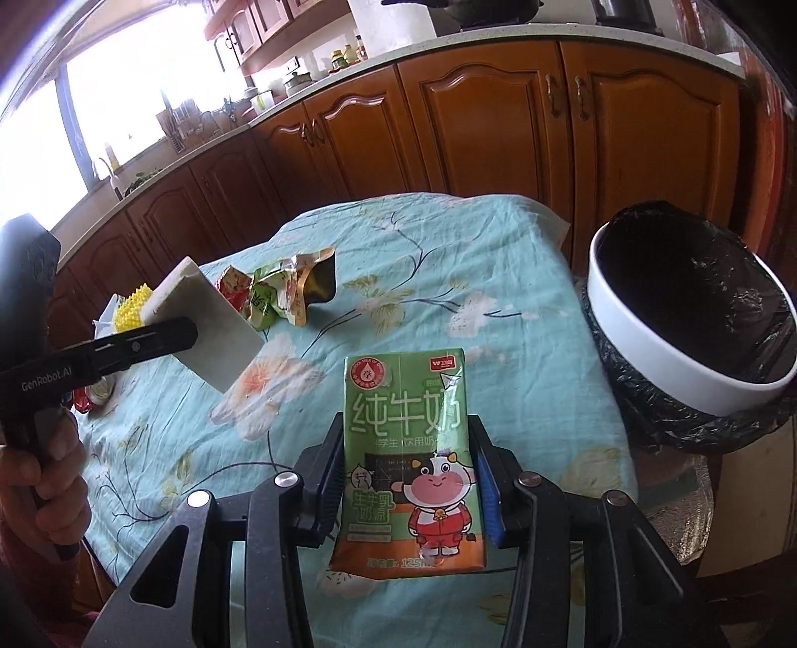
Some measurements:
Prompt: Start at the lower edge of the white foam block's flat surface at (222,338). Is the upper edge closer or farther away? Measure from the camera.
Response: closer

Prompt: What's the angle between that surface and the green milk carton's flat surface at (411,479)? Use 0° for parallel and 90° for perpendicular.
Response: 82°

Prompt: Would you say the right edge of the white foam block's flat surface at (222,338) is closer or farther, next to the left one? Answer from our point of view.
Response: farther

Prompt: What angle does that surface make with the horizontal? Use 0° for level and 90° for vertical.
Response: 88°

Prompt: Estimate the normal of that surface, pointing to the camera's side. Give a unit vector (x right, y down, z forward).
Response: [0.65, 0.40, -0.64]

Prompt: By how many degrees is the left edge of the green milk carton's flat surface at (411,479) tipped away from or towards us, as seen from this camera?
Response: away by 6°

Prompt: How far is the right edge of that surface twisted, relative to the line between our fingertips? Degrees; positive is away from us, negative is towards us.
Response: -8

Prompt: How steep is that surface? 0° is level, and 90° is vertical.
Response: 10°

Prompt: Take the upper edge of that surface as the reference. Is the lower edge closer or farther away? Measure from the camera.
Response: closer

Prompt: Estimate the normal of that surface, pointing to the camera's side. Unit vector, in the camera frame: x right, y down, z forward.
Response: [-0.14, -0.64, -0.75]

